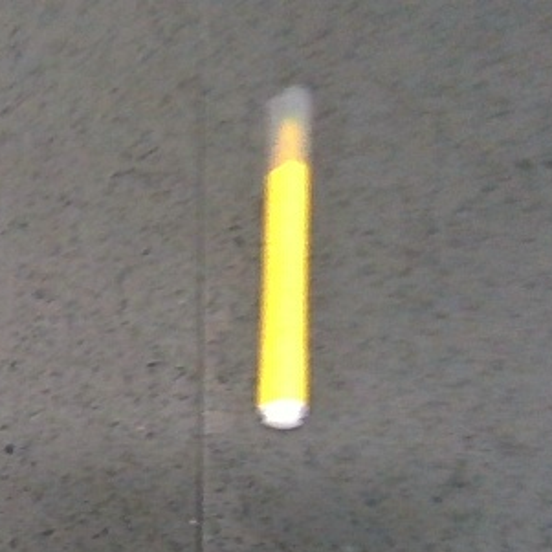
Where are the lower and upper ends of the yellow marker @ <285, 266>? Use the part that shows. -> <280, 428> and <291, 88>
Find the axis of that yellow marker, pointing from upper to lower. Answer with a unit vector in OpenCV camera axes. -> x=0.00, y=0.82, z=-0.58
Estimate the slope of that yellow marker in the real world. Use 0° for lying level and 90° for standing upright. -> 2°
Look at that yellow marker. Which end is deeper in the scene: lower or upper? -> upper
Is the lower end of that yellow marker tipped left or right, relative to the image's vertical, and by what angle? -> left by 2°
